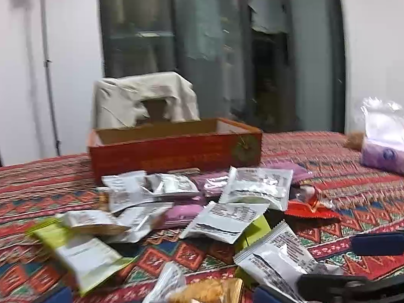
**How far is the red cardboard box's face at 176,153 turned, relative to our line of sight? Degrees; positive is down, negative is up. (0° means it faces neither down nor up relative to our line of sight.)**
16

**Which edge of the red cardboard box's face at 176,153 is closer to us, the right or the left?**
the left edge

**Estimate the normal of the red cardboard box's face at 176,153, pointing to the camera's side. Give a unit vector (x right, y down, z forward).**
(0.32, 0.26, -0.91)

